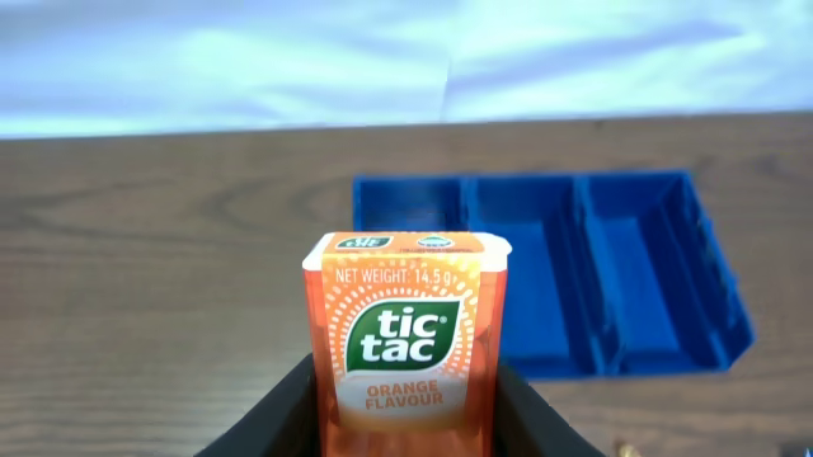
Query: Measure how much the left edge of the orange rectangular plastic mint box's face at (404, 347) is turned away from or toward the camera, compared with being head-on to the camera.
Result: toward by 1°
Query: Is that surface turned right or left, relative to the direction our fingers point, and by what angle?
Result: right by 4°
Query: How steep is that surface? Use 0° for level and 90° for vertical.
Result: 40°
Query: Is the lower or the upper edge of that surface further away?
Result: lower
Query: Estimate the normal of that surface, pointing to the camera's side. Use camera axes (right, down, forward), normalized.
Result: [0.03, 0.23, -0.97]
